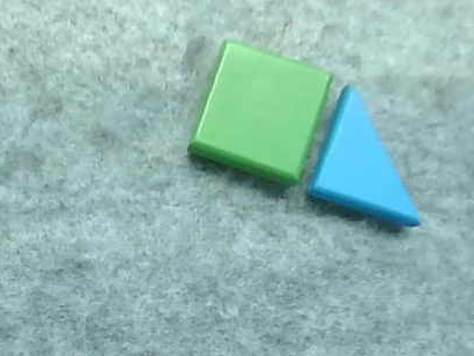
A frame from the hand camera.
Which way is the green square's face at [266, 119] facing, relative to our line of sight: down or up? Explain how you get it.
Normal (right, down, forward): [0.18, -0.32, -0.93]
Result: Up
